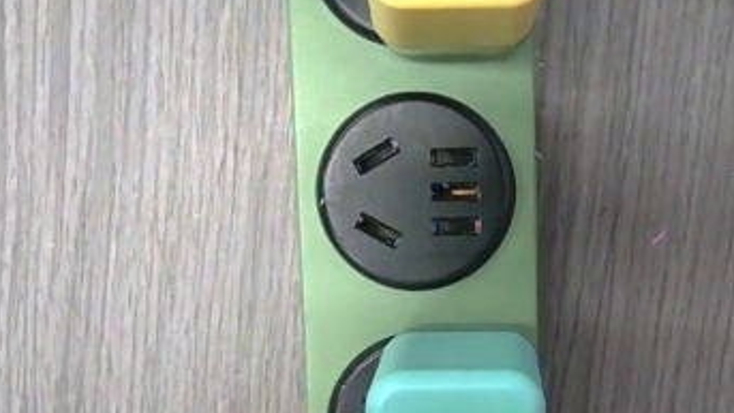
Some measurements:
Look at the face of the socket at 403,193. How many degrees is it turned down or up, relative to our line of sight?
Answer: 1 degree down.
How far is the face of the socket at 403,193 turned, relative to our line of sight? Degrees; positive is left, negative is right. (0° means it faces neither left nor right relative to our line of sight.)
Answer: 3
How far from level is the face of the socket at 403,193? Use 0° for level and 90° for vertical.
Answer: 1 degree.
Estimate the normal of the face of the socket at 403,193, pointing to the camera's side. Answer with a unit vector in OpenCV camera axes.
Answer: [-0.08, 0.03, -1.00]
